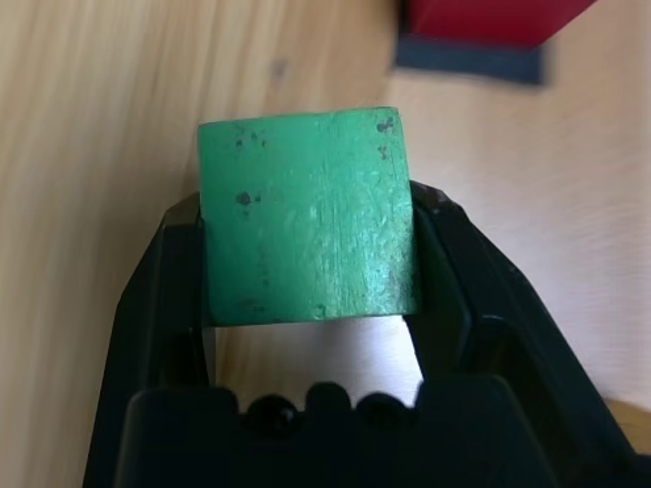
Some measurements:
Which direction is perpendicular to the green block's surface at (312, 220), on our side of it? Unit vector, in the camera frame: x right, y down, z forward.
[0.09, -0.02, -1.00]

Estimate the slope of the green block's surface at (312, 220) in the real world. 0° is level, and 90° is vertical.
5 degrees.

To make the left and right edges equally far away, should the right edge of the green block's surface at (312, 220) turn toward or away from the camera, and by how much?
Turn it 4 degrees toward the camera.

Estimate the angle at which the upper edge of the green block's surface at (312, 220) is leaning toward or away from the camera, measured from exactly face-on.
4 degrees away from the camera.

